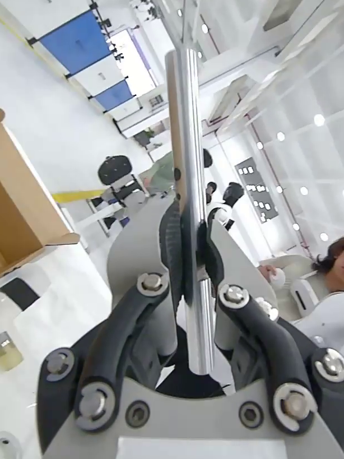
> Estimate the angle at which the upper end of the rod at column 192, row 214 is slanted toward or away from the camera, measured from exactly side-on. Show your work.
Ends: upper column 181, row 46; lower column 202, row 374
Axis, lower to upper (right, down, forward): (-0.07, -0.99, -0.15)
Result: Toward by 8°
